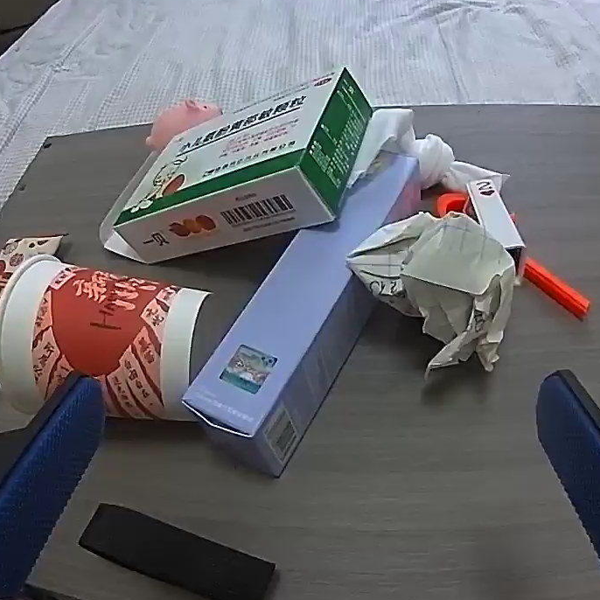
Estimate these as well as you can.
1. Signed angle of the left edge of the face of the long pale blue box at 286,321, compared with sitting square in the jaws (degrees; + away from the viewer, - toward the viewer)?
8
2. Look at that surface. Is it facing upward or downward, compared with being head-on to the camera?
Up.
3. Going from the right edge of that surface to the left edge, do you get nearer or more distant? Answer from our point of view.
More distant.
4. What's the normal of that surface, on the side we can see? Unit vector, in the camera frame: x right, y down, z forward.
x=-0.16, y=-0.59, z=-0.79
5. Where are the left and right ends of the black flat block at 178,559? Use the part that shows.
87,519 and 271,593
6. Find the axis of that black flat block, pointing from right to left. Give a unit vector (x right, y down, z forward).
x=-0.95, y=-0.28, z=0.14
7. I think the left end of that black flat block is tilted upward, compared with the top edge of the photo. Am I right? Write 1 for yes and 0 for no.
1
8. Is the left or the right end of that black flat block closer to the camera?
Right.
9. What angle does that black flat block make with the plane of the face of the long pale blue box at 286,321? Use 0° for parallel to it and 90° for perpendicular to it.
12 deg.
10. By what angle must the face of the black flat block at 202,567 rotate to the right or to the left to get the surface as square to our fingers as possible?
Turn it left by 3 deg.
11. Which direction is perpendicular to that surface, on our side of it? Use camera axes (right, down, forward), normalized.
x=0.01, y=-0.37, z=-0.93
